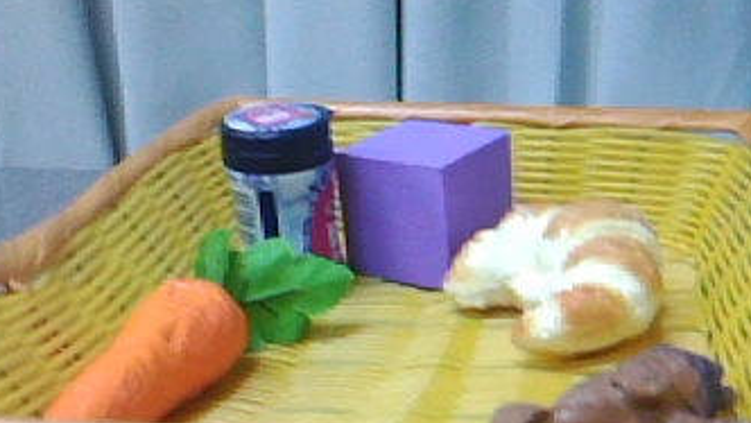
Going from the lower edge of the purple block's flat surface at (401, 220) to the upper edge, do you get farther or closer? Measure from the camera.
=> closer
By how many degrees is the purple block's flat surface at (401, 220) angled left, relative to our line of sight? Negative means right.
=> 37
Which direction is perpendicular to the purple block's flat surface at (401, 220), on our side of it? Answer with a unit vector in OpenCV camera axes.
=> (-0.58, 0.34, -0.74)
